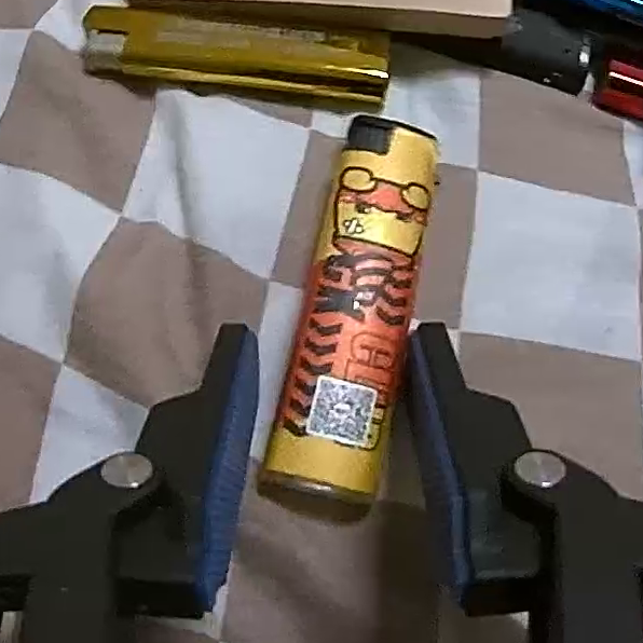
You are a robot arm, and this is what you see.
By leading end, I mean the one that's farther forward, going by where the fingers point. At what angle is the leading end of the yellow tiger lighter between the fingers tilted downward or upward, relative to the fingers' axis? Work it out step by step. Ends: upper (x=403, y=122); lower (x=312, y=496)
Axis, lower to upper (right, down, forward): (0.24, -0.94, 0.24)
Fingers: (0.00, -0.46, 0.89)
Result: Upward by 48 degrees.
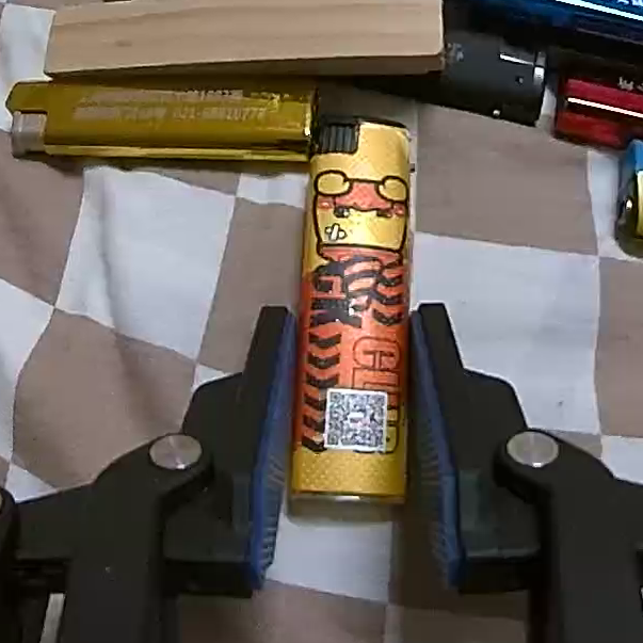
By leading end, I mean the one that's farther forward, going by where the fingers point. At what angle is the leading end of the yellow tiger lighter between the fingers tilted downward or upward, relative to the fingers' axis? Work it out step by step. Ends: upper (x=363, y=116); lower (x=346, y=503)
Axis, lower to upper (right, down, forward): (0.06, -0.97, 0.22)
Fingers: (0.02, -0.49, 0.87)
Result: Upward by 48 degrees.
